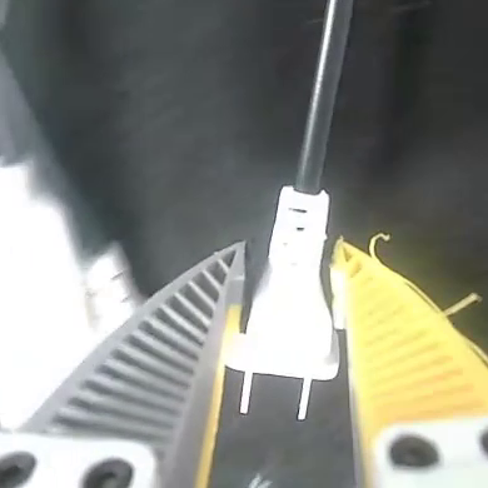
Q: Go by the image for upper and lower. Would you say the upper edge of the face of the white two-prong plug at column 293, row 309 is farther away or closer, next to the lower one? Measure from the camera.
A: Closer.
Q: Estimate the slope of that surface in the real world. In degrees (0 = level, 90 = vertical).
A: 20 deg.
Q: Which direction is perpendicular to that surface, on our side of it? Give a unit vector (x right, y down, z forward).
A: (-0.04, 0.14, -0.99)
